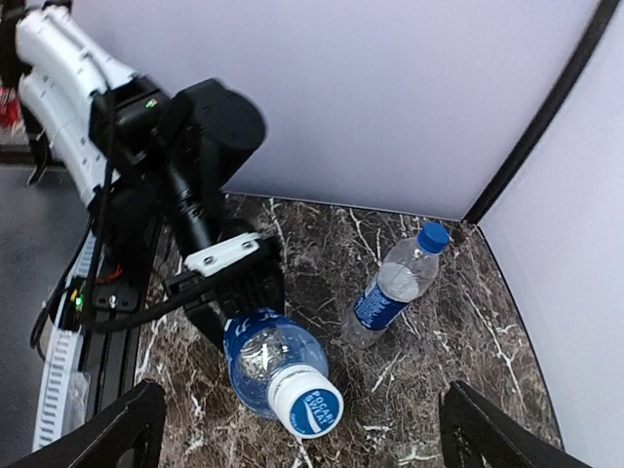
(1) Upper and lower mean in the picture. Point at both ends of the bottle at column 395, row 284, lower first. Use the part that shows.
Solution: column 345, row 340 and column 442, row 226
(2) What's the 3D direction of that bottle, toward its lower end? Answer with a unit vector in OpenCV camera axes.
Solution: (-0.33, 0.68, 0.66)
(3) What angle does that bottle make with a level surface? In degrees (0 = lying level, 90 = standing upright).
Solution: 84 degrees.
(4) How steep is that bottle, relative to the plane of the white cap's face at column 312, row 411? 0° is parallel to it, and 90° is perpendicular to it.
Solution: 49 degrees.
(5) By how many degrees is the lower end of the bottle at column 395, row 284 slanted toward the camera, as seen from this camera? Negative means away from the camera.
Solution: -43
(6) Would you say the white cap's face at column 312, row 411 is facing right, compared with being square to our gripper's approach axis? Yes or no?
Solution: Yes.
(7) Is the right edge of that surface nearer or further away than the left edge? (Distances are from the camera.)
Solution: Further away.
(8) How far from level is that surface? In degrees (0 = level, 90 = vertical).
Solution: 39 degrees.
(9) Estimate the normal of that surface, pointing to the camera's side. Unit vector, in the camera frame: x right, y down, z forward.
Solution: (0.39, -0.03, -0.92)
